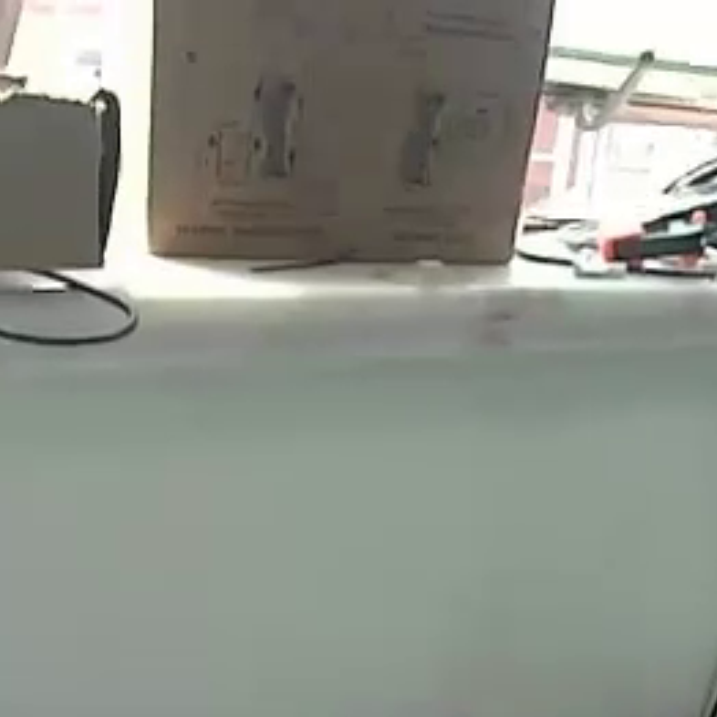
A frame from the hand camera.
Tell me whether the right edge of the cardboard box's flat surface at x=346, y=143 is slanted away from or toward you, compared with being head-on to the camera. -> away
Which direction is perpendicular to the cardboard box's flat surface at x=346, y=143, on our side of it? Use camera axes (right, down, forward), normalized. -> [0.45, 0.25, -0.86]
